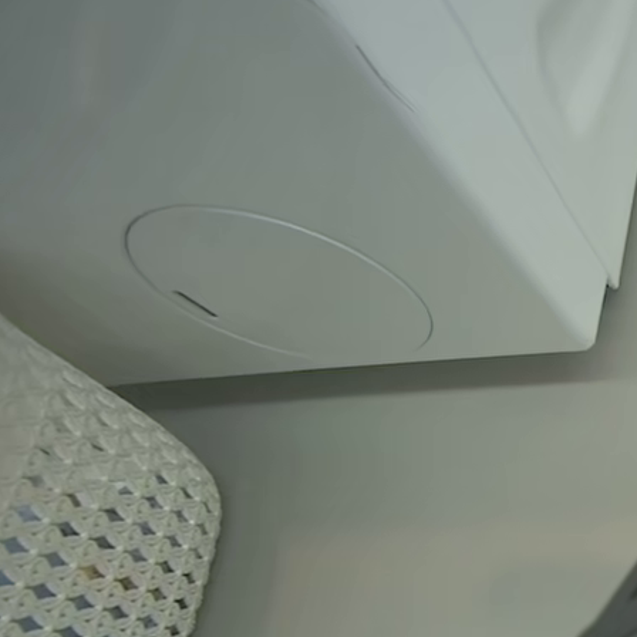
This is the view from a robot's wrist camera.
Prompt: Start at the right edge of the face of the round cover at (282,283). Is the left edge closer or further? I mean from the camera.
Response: Further

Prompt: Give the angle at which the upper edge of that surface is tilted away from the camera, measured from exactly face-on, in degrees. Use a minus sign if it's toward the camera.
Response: -58

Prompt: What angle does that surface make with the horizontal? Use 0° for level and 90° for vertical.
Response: 88 degrees

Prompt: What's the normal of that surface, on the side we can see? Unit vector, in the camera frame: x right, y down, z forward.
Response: (-0.25, 0.84, -0.49)

